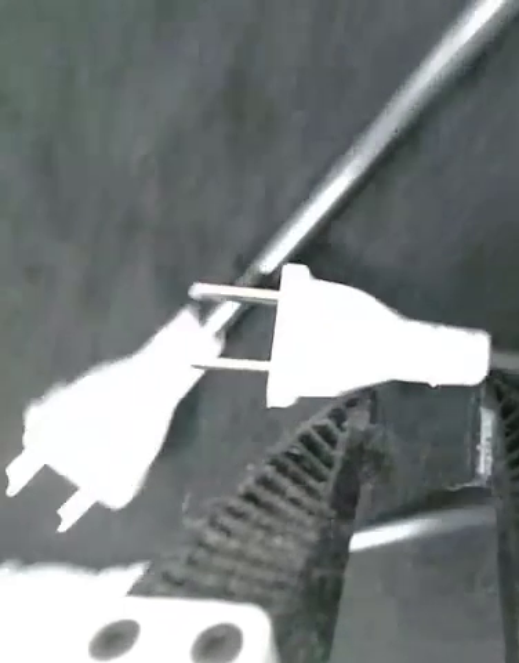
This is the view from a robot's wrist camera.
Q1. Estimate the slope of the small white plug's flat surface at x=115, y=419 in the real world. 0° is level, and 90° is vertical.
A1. 1°.

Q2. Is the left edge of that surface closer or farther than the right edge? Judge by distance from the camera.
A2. Farther.

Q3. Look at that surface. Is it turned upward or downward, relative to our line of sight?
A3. Down.

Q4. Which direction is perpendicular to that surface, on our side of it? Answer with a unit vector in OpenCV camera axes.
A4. [-0.28, 0.47, -0.84]

